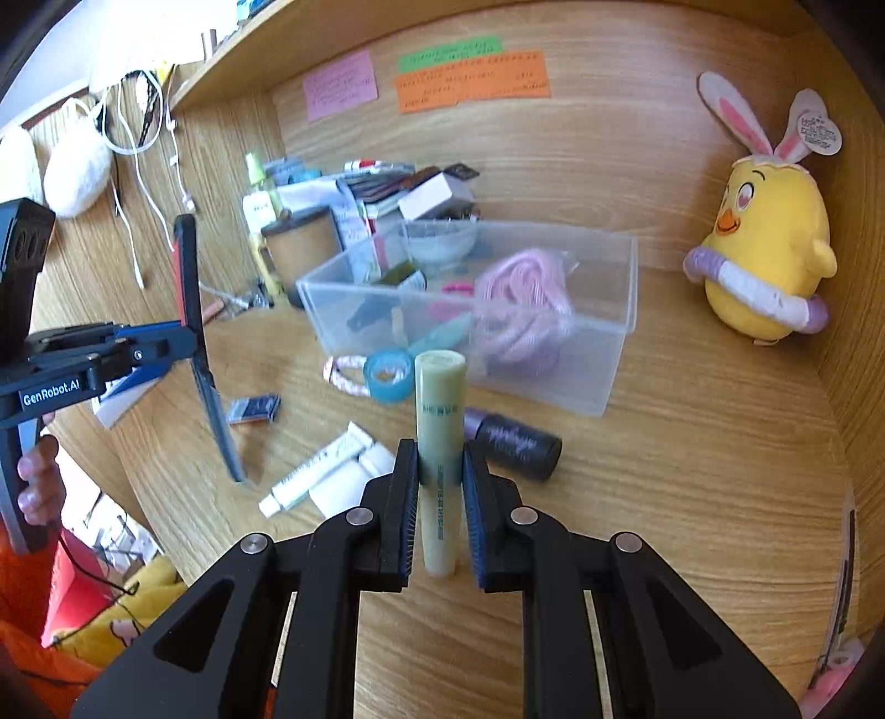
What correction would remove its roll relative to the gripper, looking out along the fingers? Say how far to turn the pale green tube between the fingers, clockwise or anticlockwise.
0°.

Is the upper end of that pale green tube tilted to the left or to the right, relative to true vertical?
Right.

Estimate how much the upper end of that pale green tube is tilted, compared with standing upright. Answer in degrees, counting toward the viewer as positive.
-12

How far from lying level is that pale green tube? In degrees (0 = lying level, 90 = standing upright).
72°.

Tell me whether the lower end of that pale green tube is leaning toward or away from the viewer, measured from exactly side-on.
Away.

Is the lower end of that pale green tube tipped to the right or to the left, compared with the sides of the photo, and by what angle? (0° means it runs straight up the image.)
Left by 2°.

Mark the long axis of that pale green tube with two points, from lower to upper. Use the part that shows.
(x=438, y=576) and (x=444, y=350)

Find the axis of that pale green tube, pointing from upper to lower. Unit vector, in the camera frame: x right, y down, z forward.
(-0.02, 0.92, 0.38)

